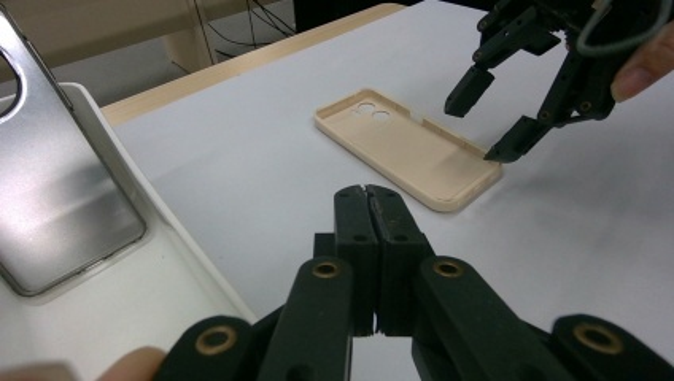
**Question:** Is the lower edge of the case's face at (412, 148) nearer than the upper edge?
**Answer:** Yes

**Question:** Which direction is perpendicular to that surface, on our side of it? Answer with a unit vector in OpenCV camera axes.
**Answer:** x=-0.02, y=-0.71, z=-0.70

